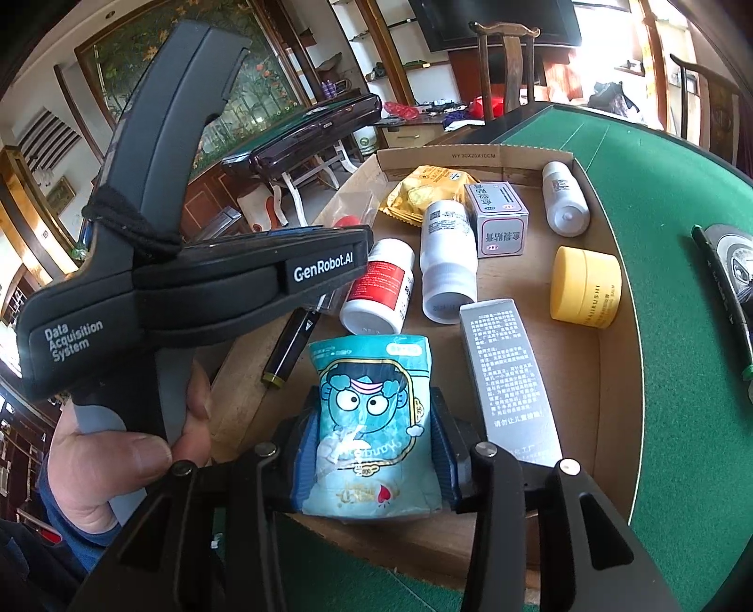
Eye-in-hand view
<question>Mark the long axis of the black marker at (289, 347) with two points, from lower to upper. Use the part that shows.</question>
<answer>(269, 387) and (310, 307)</answer>
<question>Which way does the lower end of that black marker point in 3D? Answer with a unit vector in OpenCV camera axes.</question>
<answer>x=-0.34, y=0.79, z=-0.50</answer>
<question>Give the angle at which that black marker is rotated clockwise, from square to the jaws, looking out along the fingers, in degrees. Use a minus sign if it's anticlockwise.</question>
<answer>27</answer>
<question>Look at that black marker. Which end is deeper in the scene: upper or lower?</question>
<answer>the upper end</answer>
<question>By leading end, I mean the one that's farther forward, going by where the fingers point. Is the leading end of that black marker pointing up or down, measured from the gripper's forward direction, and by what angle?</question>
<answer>46 degrees up</answer>
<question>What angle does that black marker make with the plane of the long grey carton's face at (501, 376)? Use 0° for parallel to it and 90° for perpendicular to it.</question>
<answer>1 degree</answer>
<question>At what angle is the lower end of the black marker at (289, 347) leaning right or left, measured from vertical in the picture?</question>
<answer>27 degrees left</answer>
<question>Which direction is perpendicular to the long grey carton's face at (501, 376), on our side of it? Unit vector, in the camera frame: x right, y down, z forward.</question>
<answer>x=-0.22, y=-0.61, z=-0.76</answer>
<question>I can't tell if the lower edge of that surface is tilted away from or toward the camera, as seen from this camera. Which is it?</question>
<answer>toward the camera</answer>
